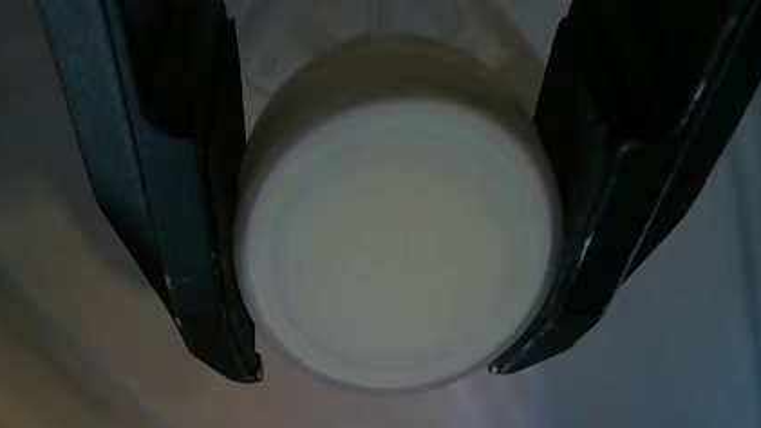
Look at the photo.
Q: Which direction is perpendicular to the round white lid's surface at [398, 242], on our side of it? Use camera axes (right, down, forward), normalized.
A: x=0.13, y=0.27, z=-0.95
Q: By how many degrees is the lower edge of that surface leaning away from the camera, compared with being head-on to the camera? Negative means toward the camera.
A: 18
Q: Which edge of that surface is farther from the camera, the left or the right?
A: the right edge
